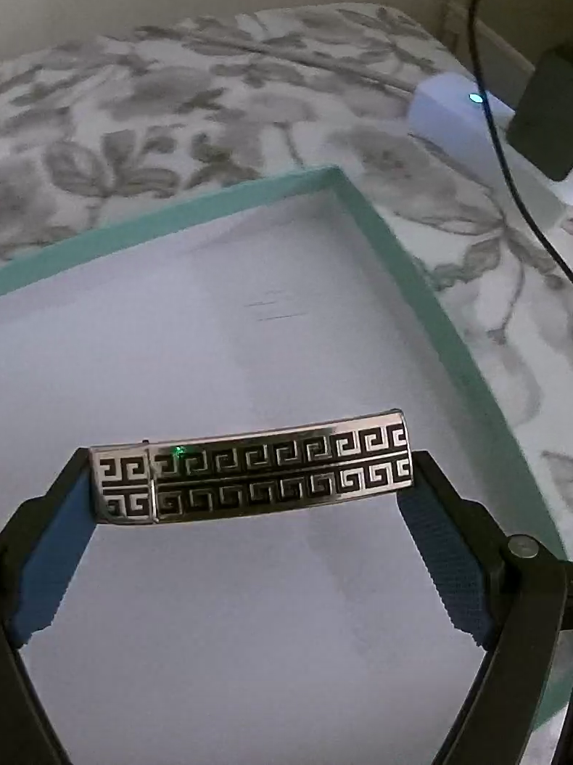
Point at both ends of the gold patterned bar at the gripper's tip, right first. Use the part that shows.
(409, 448) and (92, 490)
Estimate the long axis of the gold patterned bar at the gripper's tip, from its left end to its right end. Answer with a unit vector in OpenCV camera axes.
x=0.99, y=-0.14, z=0.10
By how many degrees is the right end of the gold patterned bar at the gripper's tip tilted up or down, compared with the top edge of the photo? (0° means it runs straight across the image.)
8° up
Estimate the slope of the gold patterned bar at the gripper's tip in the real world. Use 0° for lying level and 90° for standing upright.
2°
